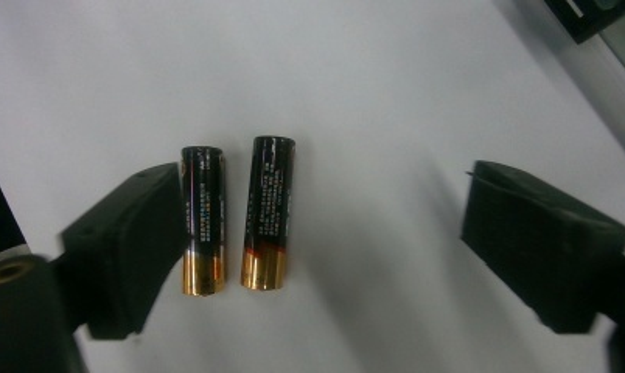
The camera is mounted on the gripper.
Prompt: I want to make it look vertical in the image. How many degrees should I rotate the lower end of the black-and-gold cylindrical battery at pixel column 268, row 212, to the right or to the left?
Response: Turn it right by 5 degrees.

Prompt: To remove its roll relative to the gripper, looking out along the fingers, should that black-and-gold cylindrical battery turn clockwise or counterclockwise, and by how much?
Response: Turn it CCW by 5 degrees.

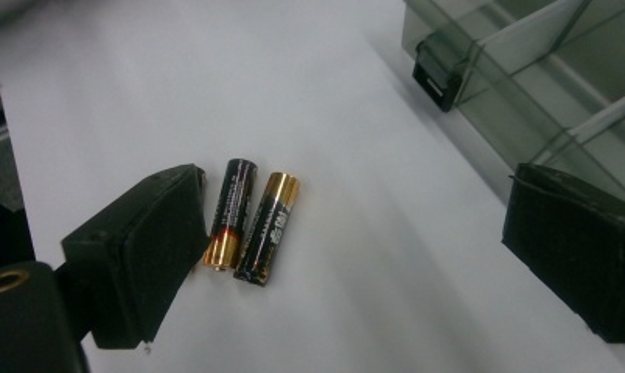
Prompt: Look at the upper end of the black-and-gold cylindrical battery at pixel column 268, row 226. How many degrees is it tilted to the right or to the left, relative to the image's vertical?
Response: Right by 20 degrees.

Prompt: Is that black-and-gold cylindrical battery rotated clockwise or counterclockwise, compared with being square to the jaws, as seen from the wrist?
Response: CW.

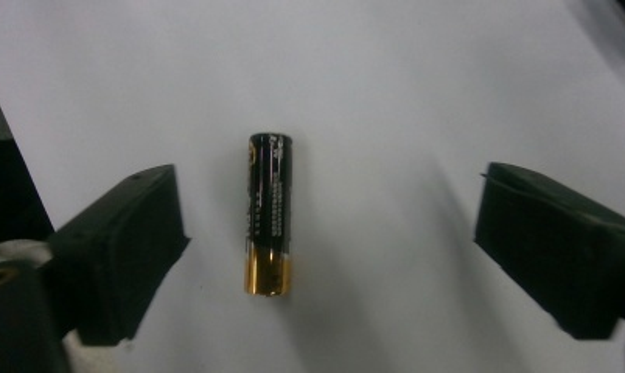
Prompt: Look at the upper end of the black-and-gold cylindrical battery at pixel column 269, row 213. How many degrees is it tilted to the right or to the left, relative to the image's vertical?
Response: 0 degrees.

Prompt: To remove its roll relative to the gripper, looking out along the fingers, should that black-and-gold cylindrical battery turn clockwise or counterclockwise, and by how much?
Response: Turn it CW by 1 degree.

